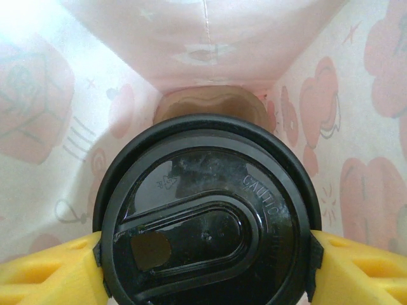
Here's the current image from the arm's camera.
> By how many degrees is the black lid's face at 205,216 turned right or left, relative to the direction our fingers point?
Right by 3 deg
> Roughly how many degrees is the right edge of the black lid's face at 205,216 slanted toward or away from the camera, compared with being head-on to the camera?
Away by 2 deg
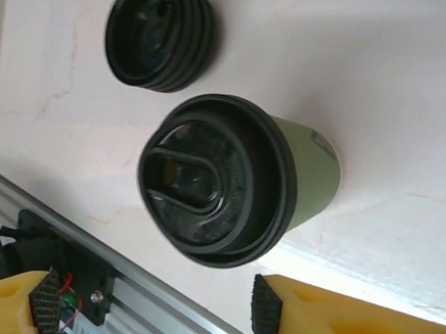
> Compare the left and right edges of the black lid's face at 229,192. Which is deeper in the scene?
Left
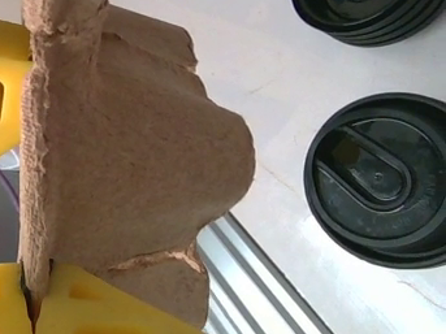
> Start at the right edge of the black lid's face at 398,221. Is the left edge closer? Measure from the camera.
No
